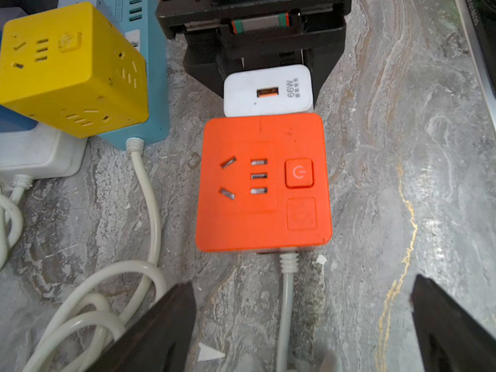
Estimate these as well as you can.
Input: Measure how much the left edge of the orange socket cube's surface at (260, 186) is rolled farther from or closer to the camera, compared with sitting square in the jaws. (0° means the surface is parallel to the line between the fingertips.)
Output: farther by 3 deg
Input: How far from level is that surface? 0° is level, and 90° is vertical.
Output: 7 deg
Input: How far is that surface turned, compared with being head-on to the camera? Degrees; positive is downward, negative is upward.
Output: -7
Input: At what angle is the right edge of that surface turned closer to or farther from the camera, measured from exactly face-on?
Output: closer by 12 deg
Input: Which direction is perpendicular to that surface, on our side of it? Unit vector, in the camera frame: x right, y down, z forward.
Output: (-0.25, -0.13, -0.96)
